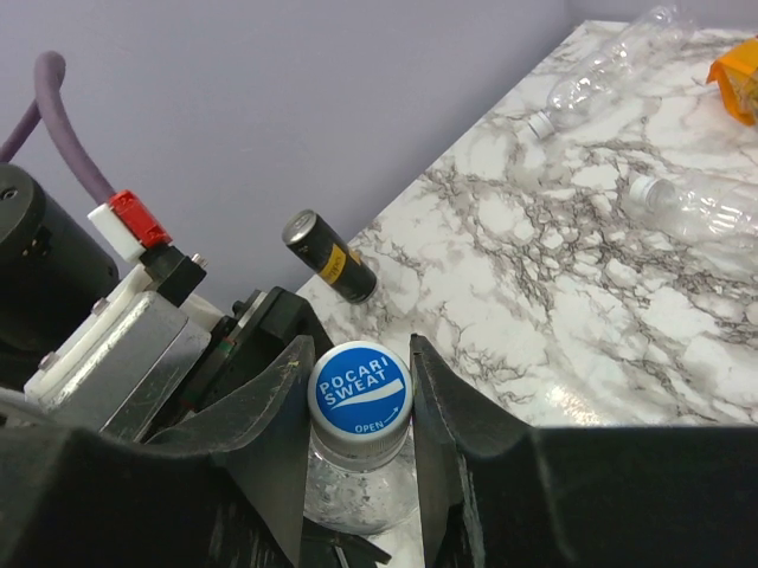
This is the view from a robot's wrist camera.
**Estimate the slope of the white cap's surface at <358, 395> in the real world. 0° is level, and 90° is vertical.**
36°.

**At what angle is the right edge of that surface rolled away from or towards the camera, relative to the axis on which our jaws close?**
Away from the camera by 1°.

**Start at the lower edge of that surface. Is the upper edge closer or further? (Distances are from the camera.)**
Further.

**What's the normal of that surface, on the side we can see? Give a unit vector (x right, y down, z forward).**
[0.01, -0.48, -0.88]

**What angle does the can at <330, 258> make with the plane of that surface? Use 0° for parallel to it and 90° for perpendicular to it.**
56°.

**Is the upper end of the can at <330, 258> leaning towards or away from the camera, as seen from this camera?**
Towards the camera.

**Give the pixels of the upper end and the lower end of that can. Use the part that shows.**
<292, 218> and <368, 298>

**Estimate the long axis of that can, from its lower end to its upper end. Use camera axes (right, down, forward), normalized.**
[-0.51, -0.58, -0.64]

